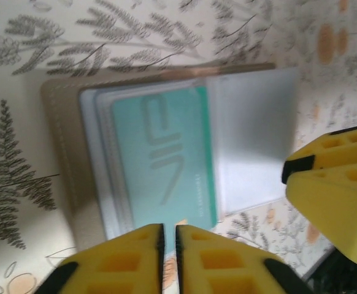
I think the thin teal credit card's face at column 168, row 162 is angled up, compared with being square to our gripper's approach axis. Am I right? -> yes
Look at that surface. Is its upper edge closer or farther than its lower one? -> closer
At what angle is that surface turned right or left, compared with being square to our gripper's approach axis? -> right by 36 deg
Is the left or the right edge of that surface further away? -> the right edge
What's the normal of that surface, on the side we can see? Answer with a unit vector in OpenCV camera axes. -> (0.61, 0.15, -0.78)
